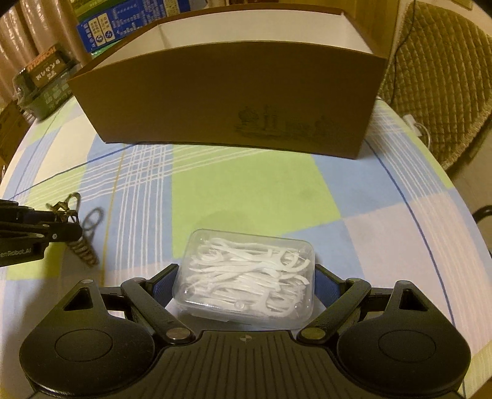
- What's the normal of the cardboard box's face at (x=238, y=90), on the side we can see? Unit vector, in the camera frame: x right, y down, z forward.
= [-0.22, 0.83, -0.51]
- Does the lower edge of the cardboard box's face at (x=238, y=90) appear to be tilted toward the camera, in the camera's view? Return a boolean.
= false
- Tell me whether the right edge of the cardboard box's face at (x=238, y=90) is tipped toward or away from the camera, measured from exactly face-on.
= toward the camera
